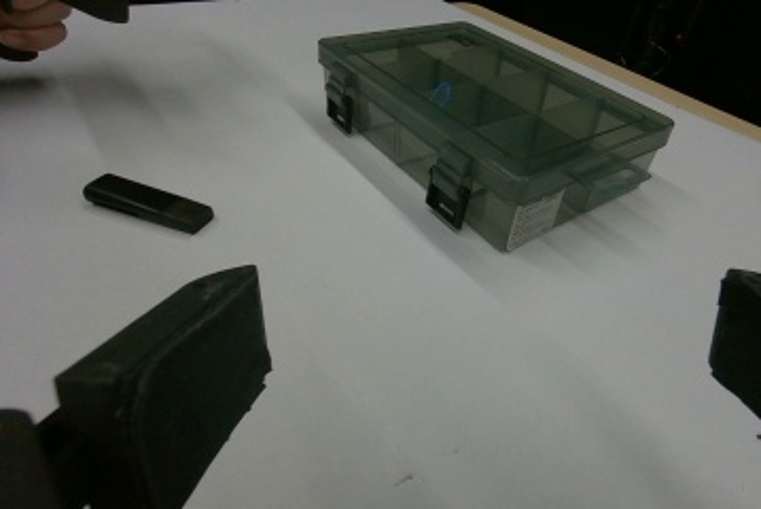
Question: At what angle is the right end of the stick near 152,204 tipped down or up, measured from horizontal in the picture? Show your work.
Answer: Ends: right 210,223; left 86,182
Result: 18° down

